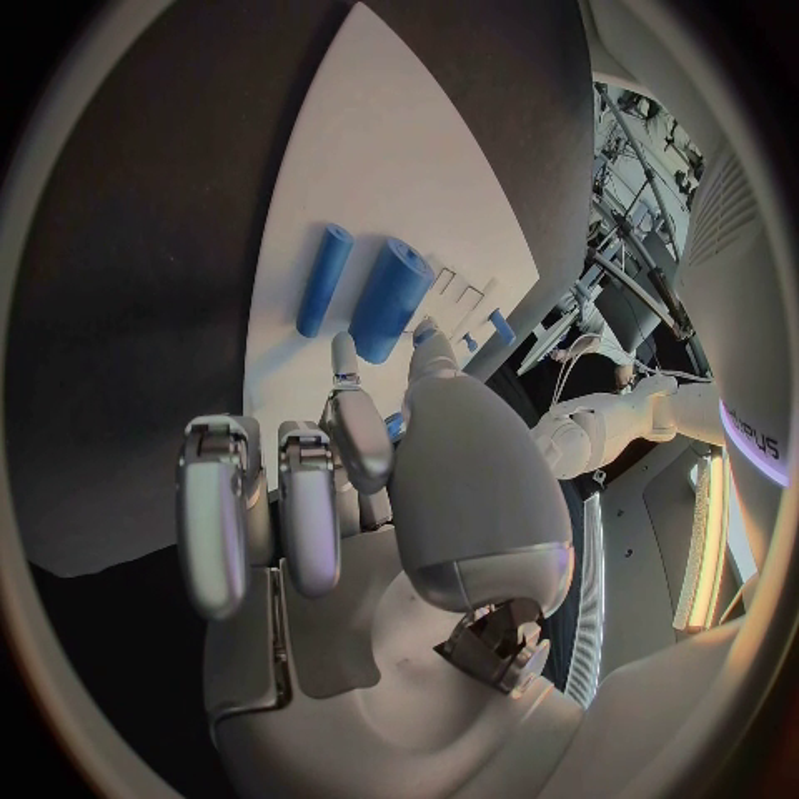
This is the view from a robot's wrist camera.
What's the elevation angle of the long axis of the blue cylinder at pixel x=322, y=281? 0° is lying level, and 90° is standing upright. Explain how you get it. Ends: lower x=303, y=335; upper x=343, y=228
Axis, upper to lower (right, down, forward): (-0.55, 0.56, 0.61)
Up: (0.53, 0.80, -0.29)
Result: 1°
